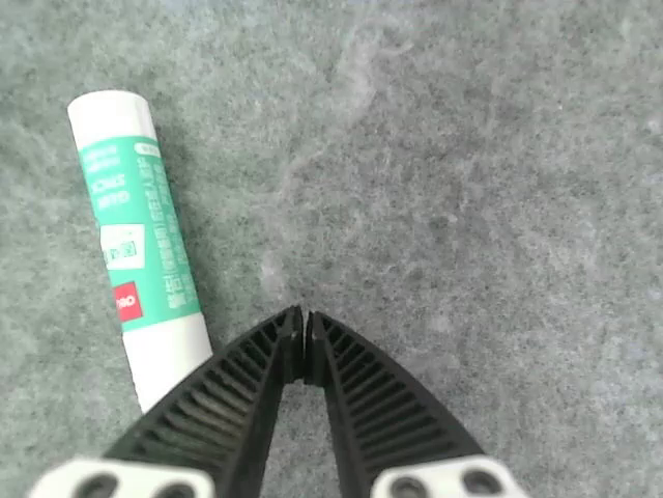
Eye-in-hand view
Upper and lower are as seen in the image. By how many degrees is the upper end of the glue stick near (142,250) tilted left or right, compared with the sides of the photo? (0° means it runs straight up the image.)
Left by 14°.

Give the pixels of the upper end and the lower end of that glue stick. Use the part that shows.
(102,91) and (179,400)

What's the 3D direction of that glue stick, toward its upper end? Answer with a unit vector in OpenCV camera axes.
[-0.26, -0.96, 0.05]

